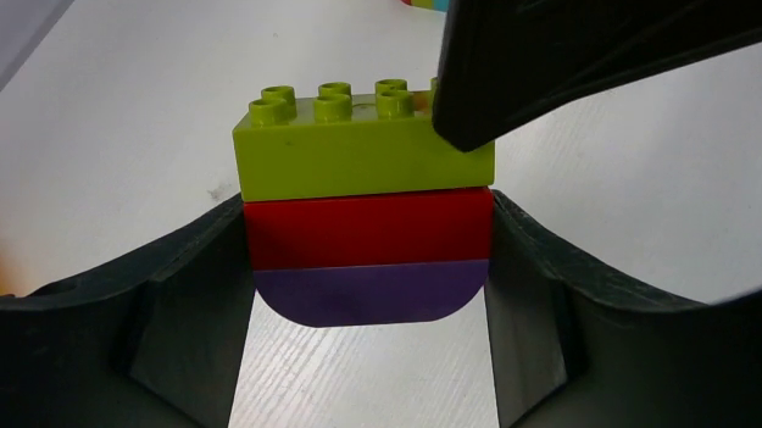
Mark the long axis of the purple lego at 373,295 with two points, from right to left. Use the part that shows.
490,289 and 254,301
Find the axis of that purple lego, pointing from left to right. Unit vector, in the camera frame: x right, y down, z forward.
[1.00, -0.04, 0.02]
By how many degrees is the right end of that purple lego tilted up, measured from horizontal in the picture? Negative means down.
3
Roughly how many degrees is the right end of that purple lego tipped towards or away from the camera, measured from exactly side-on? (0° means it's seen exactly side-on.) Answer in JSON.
{"direction": "none", "degrees": 0}
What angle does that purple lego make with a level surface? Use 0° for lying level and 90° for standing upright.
12 degrees.
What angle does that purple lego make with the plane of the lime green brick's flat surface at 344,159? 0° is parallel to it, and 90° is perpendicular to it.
0 degrees.
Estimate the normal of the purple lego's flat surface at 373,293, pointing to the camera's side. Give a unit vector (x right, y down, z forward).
[0.04, 0.47, -0.88]
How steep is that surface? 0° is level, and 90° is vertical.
39 degrees.
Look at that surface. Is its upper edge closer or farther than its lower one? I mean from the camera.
Closer.
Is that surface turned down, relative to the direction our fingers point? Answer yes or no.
No.
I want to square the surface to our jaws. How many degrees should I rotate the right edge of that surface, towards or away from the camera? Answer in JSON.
{"turn": "towards", "degrees": 3}
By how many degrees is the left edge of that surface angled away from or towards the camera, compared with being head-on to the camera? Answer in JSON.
{"direction": "towards", "degrees": 2}
